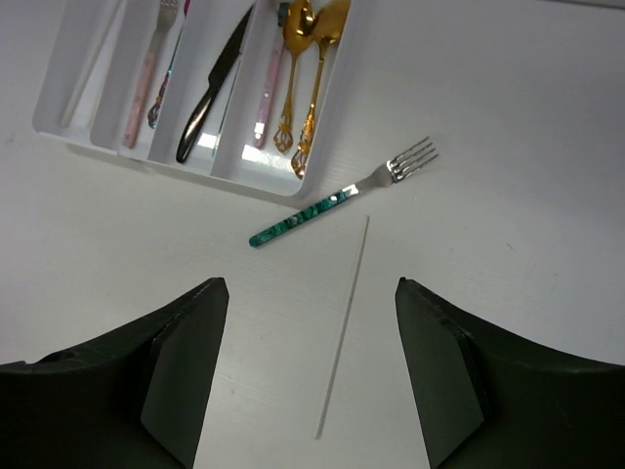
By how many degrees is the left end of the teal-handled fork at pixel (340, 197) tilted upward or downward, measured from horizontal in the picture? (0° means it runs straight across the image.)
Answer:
Down by 27 deg.
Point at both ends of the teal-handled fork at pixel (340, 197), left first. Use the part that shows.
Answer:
(249, 243) and (436, 149)
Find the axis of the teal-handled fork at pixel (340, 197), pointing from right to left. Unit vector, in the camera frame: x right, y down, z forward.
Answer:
[-0.89, 0.44, 0.11]
